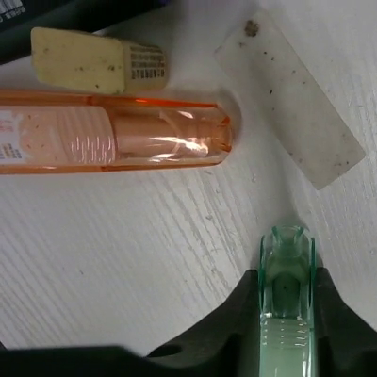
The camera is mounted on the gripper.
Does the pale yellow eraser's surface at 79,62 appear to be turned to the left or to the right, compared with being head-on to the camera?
To the left.
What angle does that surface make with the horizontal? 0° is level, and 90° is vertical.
1°.
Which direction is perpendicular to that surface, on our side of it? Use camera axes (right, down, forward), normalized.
x=-0.26, y=0.33, z=-0.91
